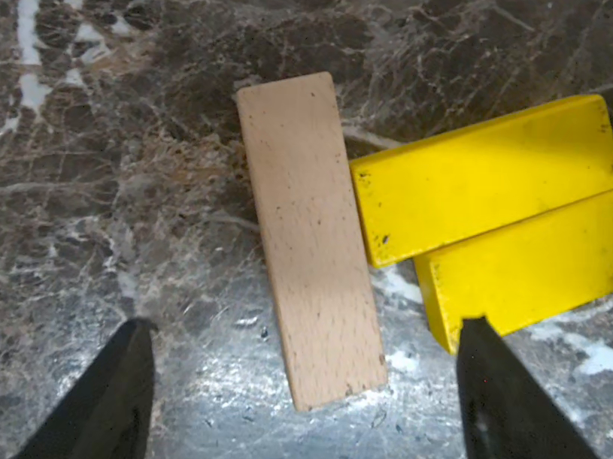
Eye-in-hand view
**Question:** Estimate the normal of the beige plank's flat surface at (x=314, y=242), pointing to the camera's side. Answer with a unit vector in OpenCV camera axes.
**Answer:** (0.18, 0.22, -0.96)

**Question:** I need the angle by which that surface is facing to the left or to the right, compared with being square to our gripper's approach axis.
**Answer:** 12 degrees to the right

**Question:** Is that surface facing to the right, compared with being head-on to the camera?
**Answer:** yes

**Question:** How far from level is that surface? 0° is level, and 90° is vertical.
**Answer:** 0 degrees

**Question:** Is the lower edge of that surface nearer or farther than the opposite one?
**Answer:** farther

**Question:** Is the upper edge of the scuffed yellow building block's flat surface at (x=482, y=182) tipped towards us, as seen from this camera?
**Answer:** yes

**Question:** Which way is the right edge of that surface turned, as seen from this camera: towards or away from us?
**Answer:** away from us

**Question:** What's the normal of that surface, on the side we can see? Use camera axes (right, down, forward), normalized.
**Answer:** (0.18, 0.23, -0.96)

